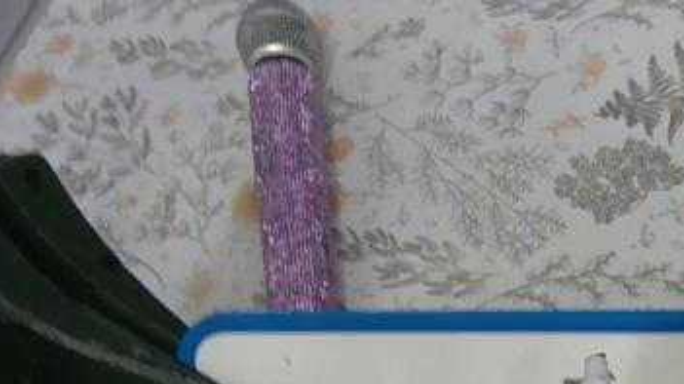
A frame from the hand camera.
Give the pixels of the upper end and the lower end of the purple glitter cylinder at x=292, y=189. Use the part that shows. x=279, y=57 and x=303, y=310
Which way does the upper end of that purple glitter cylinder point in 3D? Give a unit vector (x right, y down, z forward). (-0.06, -0.79, 0.61)
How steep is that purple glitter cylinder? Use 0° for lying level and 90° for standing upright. 3 deg.
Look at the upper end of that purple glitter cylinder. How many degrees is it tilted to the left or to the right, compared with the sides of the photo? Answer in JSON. {"direction": "left", "degrees": 5}
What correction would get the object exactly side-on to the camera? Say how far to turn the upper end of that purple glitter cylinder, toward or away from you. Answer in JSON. {"turn": "toward", "degrees": 38}
